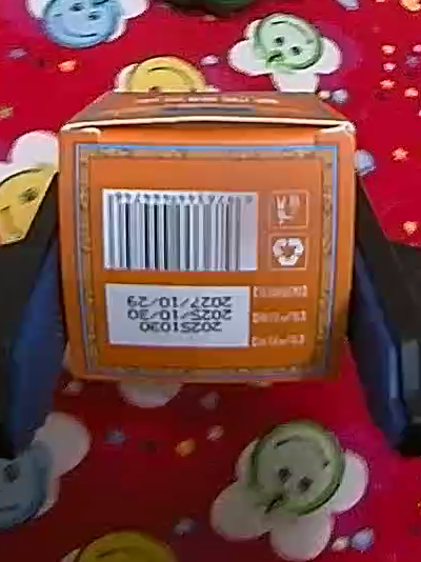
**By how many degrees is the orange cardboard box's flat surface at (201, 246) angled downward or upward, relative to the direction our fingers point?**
19° up

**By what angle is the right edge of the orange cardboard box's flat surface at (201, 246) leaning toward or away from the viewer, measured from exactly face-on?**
1° toward

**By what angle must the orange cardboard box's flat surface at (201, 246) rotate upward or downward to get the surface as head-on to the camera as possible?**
turn it 16° up

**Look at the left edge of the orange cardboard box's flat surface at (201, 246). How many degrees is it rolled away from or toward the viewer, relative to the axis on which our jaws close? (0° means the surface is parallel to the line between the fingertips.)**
0°

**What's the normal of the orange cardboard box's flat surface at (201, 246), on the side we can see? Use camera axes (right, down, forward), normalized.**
[0.00, 0.33, -0.94]

